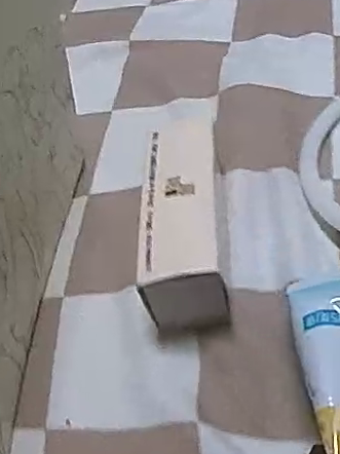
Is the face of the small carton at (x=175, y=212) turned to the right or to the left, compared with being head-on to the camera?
left

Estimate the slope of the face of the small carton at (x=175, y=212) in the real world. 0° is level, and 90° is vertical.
1 degree

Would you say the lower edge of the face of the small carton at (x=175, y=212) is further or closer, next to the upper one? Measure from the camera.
closer

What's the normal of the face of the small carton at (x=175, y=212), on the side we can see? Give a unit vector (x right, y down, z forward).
(-0.21, -0.68, -0.71)

